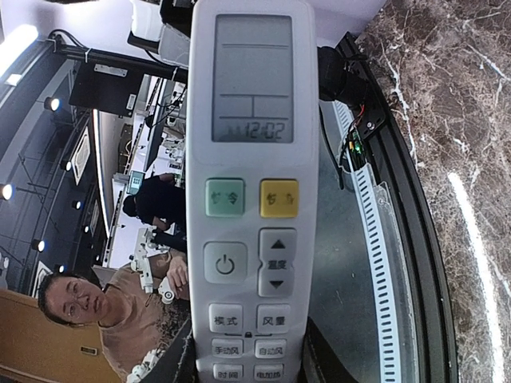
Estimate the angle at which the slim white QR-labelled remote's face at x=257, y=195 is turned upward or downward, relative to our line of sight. Downward by 6°.
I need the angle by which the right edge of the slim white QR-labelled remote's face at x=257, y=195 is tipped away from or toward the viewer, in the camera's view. Away from the viewer by 2°.
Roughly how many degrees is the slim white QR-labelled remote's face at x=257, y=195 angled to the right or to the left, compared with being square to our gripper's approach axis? To the right by 1°.
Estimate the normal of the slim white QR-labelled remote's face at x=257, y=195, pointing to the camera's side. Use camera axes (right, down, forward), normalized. (0.03, 0.09, -1.00)
